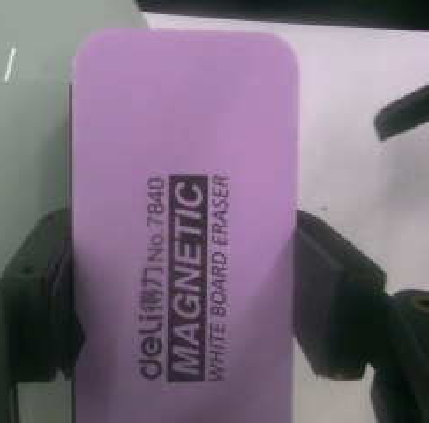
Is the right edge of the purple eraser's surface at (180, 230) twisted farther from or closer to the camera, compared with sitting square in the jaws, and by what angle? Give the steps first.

Normal (right, down, forward): [0.22, 0.03, -0.98]
Line between the fingertips: [0.98, 0.00, 0.19]
Result: Farther by 1 deg

